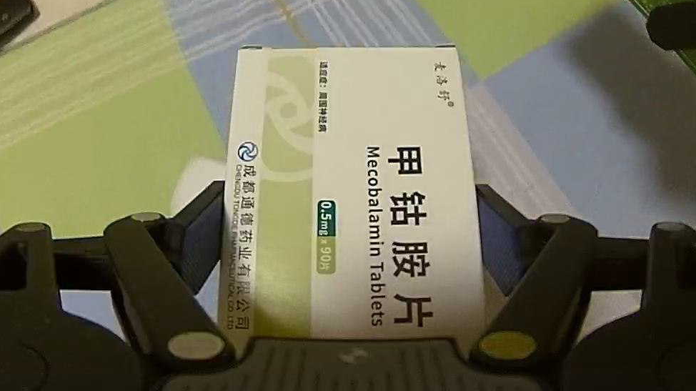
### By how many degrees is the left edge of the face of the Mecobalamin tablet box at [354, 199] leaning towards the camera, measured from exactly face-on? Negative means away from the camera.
1

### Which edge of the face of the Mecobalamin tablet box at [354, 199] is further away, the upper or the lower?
the upper edge

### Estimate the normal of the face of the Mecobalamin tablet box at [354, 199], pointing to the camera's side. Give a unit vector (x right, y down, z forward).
x=0.01, y=-0.32, z=-0.95

